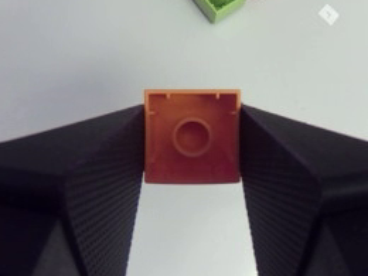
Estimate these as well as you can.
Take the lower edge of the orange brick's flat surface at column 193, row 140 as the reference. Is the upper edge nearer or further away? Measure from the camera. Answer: nearer
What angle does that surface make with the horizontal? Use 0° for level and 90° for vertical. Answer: 25°
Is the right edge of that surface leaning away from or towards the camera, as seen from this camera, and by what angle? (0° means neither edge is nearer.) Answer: towards the camera by 4°
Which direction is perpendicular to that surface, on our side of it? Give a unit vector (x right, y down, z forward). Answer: x=-0.09, y=0.32, z=-0.94
